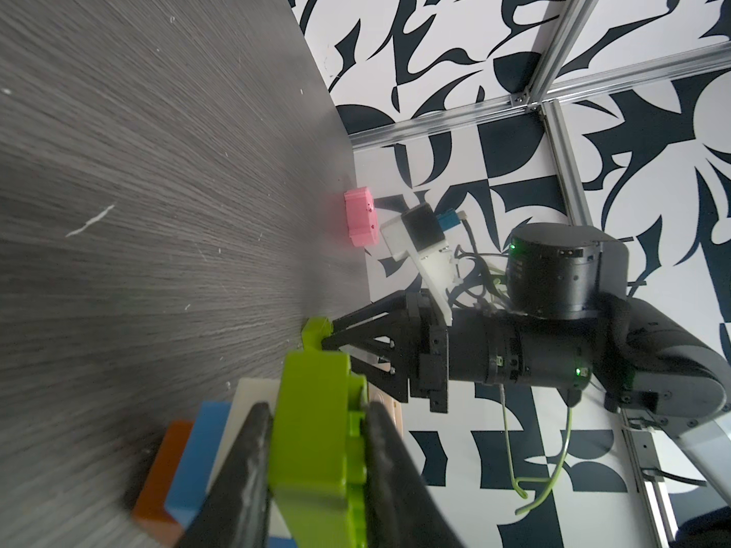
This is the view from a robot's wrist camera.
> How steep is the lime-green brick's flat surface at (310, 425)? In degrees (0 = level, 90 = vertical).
78 degrees
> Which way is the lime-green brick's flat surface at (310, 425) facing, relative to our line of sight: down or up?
up
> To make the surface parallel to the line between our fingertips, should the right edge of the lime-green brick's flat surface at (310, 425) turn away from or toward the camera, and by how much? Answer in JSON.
{"turn": "away", "degrees": 6}
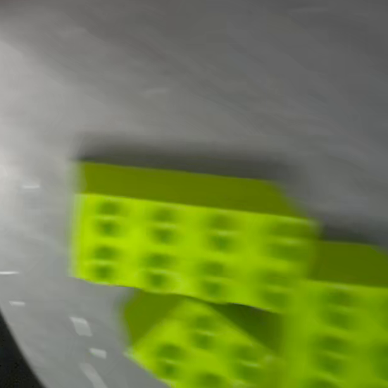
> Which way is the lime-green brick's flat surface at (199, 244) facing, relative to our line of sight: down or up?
down
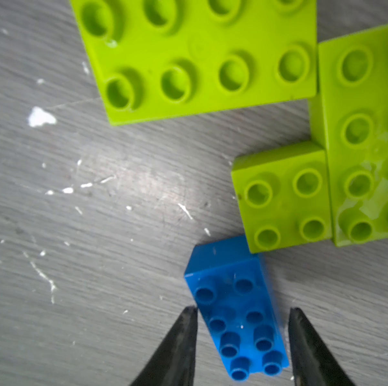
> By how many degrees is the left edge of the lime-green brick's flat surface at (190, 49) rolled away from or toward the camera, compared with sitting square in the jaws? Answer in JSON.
{"direction": "toward", "degrees": 1}
